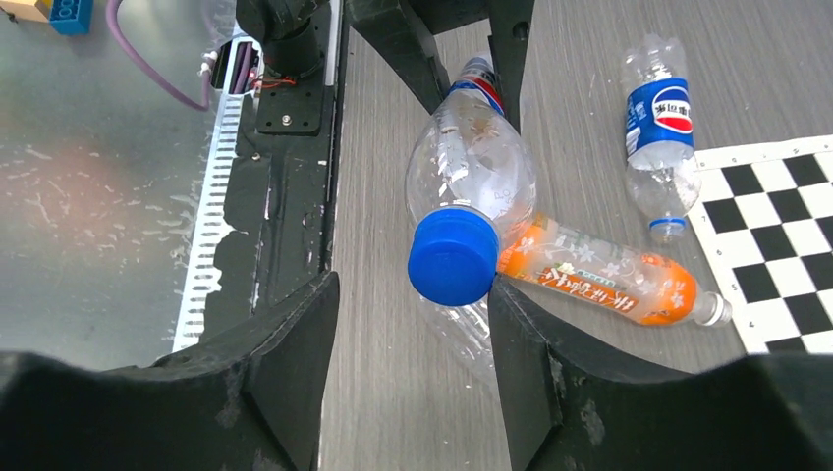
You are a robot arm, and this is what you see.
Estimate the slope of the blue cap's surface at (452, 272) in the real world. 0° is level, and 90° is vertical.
50 degrees
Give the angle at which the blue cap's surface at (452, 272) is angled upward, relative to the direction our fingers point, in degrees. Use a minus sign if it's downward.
23
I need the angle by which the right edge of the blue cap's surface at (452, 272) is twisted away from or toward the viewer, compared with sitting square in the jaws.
toward by 8 degrees
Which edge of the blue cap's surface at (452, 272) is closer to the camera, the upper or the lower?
upper
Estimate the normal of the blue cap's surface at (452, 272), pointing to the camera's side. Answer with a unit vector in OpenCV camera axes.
x=-0.14, y=0.46, z=-0.88
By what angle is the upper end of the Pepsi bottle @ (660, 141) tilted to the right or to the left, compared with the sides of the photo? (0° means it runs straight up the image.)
left by 4 degrees
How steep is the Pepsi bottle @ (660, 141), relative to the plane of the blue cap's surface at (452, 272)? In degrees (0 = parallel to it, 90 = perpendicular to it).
44 degrees
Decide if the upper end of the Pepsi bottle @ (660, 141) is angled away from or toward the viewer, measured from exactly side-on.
away
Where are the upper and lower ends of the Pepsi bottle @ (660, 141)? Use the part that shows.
(652, 33) and (666, 242)
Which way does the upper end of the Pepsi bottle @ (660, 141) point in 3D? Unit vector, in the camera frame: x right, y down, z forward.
x=0.10, y=-0.96, z=0.27
